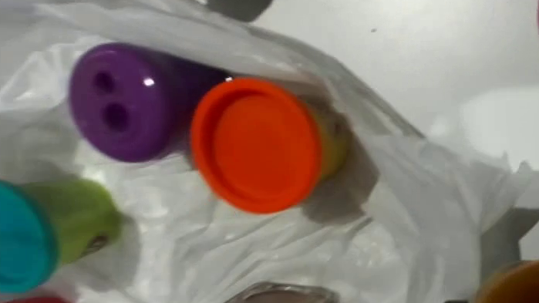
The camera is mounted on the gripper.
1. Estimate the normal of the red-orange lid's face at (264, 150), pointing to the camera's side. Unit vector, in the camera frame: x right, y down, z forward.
x=-0.50, y=0.12, z=-0.86
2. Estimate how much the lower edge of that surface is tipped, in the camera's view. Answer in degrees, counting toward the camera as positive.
-8
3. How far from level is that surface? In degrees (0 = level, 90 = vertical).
4°.
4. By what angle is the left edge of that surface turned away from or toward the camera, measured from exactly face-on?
30° away.
